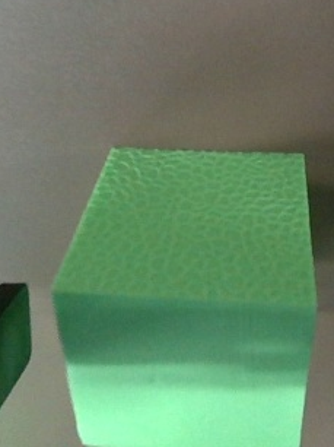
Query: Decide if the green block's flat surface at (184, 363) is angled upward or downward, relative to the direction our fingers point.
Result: Downward.
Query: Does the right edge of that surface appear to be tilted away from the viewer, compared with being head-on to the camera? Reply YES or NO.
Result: NO
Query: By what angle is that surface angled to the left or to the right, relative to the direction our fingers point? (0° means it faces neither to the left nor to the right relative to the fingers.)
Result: 5 degrees to the left.
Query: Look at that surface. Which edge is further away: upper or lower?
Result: The lower edge.
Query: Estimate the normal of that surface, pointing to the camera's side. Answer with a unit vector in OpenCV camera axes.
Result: x=-0.16, y=0.62, z=-0.77
